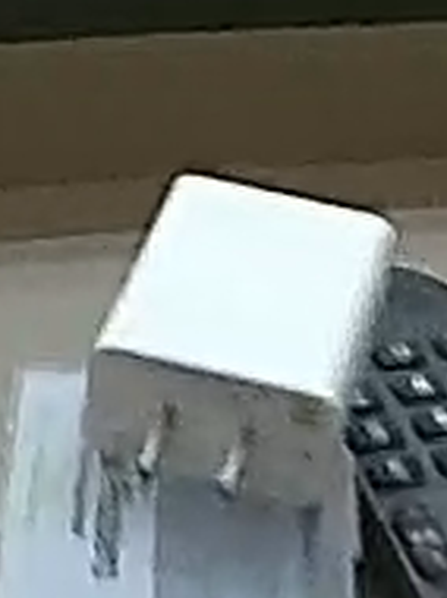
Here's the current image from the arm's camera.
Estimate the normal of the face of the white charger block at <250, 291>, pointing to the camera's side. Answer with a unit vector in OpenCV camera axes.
x=0.10, y=-0.78, z=-0.62

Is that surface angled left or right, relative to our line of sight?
Right

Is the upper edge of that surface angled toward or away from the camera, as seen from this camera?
Away

